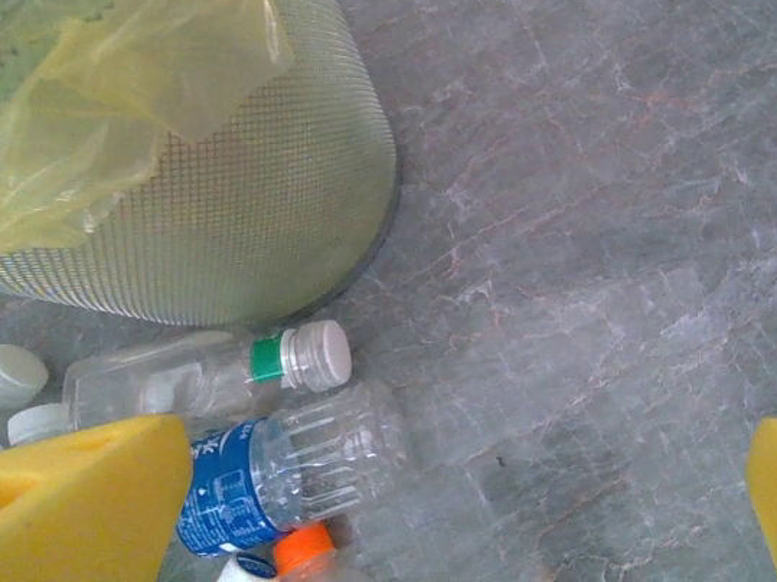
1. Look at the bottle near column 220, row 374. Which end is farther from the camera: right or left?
the left end
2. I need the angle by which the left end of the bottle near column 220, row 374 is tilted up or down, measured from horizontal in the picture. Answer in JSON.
{"direction": "down", "degrees": 8}
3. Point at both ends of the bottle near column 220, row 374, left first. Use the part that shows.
column 64, row 396 and column 350, row 356
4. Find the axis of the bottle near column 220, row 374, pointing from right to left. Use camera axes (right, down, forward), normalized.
x=-0.95, y=0.14, z=0.29
